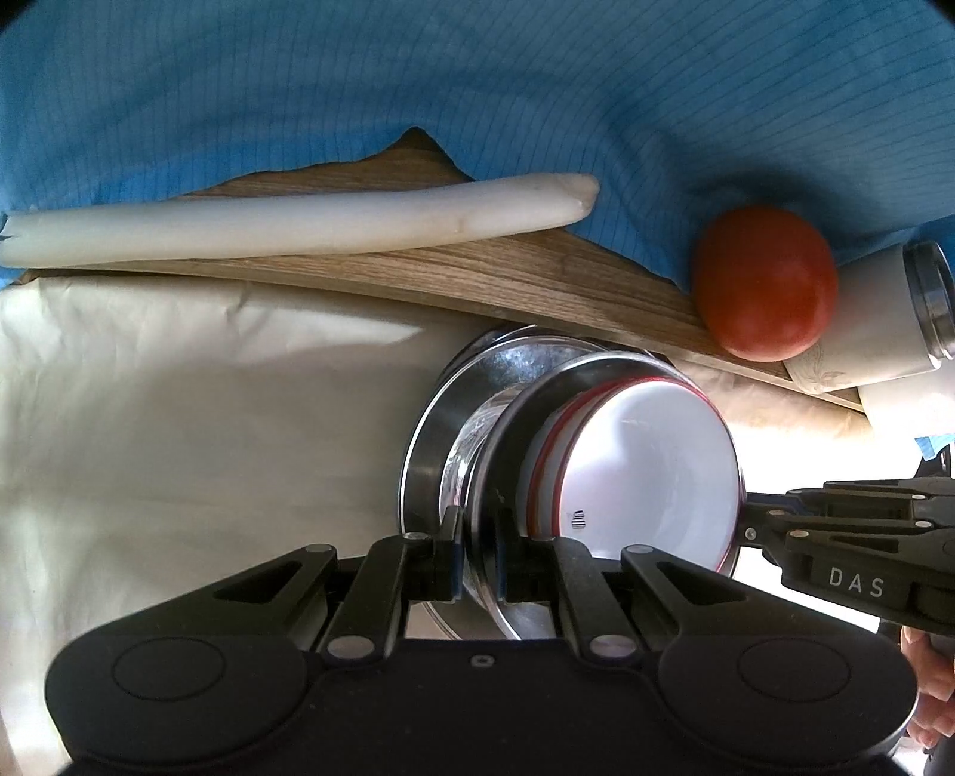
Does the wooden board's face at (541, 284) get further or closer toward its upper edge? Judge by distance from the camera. Further.
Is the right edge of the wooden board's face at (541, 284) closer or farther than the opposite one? Farther.
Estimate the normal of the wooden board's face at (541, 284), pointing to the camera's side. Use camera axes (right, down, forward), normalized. (0.28, -0.16, -0.95)
